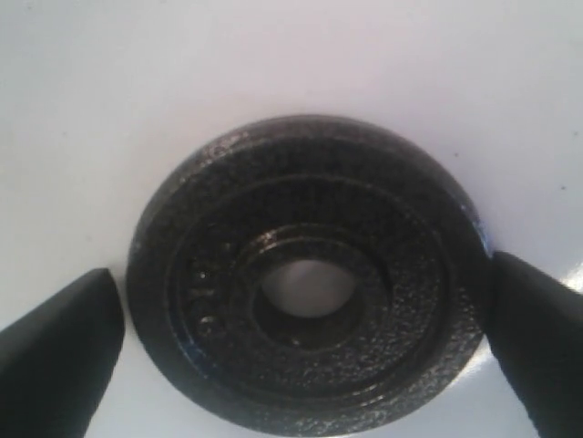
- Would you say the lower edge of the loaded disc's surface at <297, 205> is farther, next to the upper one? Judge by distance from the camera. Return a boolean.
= True
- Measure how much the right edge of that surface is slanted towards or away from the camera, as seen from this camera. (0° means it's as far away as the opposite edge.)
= Away by 1°
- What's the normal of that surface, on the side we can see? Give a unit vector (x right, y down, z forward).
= [0.01, 0.36, -0.93]
